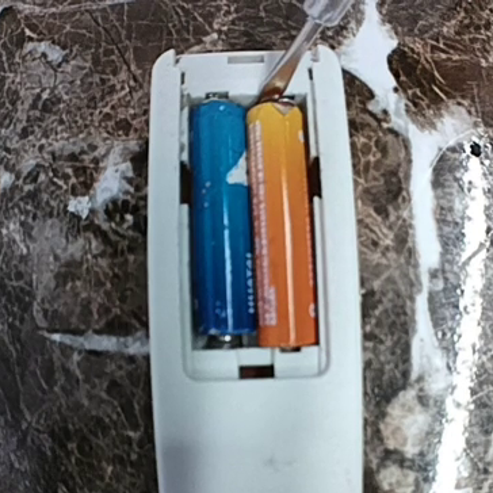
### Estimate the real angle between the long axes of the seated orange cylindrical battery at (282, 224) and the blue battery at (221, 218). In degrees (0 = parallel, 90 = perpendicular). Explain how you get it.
Ends: upper (274, 101); lower (288, 347)
Axis, lower to upper (right, down, forward): [-0.04, -0.99, 0.17]
Other ends: upper (220, 99); lower (224, 336)
Other axis, lower to upper: [-0.03, -0.98, 0.17]
Result: 1°

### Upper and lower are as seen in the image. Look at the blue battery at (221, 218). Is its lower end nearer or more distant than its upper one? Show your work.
Ends: lower (224, 336); upper (220, 99)
Axis, upper to lower (right, down, forward): [0.03, 0.98, -0.17]
Result: Nearer

